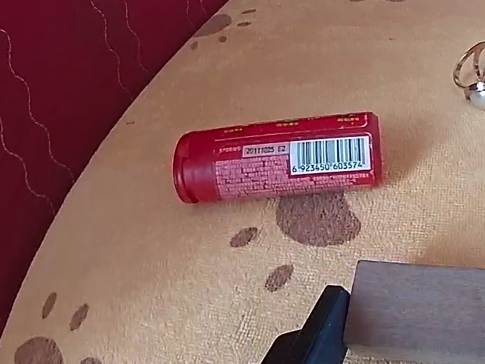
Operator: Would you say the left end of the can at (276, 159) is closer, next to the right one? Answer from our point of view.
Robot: No
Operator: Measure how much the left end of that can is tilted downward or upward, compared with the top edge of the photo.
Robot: Down by 7 deg
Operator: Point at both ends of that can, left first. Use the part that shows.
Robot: (172, 173) and (381, 148)
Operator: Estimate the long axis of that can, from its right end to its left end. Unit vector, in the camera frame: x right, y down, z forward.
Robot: x=-0.94, y=0.10, z=0.32
